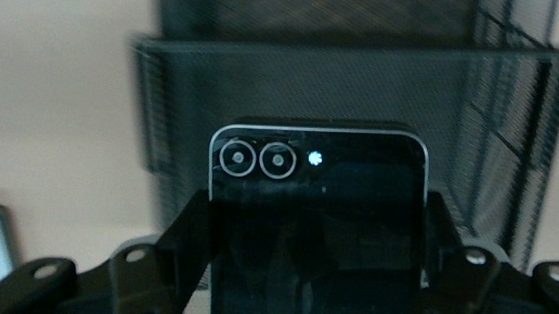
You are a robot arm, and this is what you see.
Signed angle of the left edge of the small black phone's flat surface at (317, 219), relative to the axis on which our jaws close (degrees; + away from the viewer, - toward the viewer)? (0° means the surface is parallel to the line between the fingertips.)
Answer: 1
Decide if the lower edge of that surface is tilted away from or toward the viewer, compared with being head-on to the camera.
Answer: Away.
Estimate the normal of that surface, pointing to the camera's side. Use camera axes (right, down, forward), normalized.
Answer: [-0.16, 0.31, -0.94]
